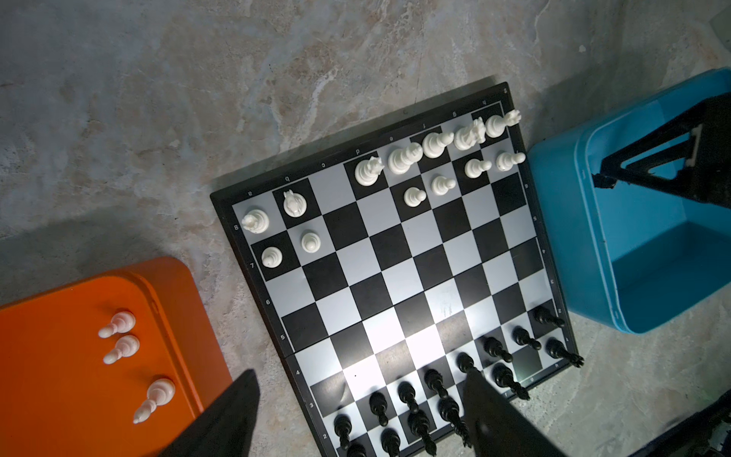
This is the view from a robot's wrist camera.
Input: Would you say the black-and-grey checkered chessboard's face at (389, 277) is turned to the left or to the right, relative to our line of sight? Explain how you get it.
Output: Normal (right, down, forward): [0.19, 0.05, -0.98]
Result: Right
